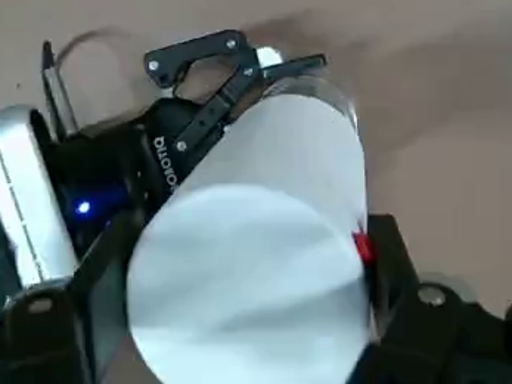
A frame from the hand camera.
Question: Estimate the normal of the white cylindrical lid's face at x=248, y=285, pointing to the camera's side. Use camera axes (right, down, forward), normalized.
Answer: (-0.14, 0.37, -0.92)

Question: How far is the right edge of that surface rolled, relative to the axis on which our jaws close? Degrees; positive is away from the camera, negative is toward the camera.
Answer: -5

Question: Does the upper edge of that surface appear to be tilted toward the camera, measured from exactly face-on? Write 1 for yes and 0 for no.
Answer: 1

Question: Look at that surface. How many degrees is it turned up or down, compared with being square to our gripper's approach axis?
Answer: 1° up.

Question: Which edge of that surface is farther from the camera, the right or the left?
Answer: Left.

